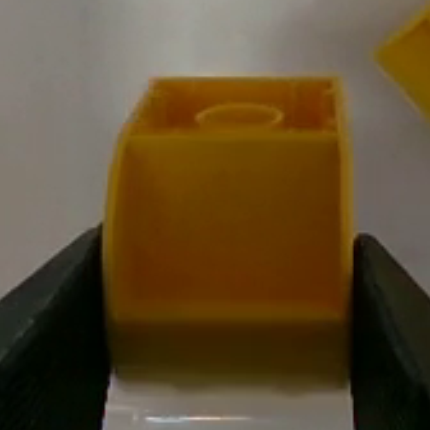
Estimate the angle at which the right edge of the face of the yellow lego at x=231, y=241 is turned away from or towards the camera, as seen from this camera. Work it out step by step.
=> Normal (right, down, forward): (-0.07, -0.16, -0.98)
Result: 3 deg towards.
